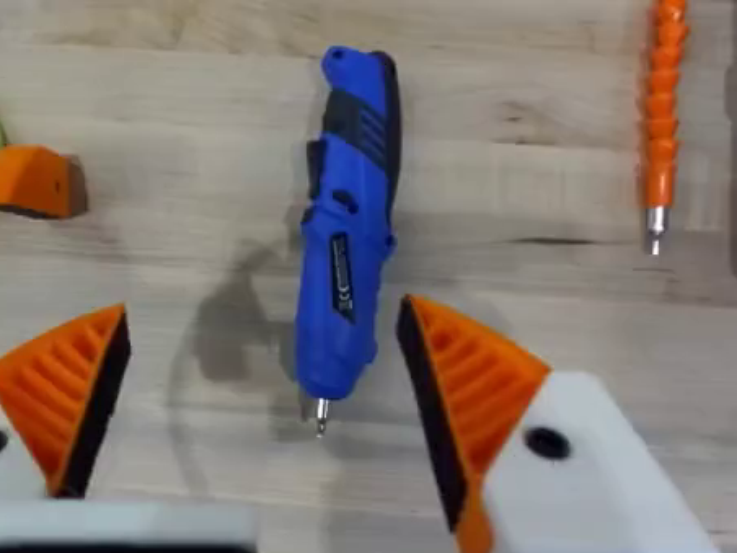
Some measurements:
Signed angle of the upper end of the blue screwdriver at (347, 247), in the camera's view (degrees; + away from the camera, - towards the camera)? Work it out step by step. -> Ends: upper (371, 49); lower (324, 435)
Axis, lower to upper (right, down, forward): (0.12, -0.99, 0.06)
Result: 7
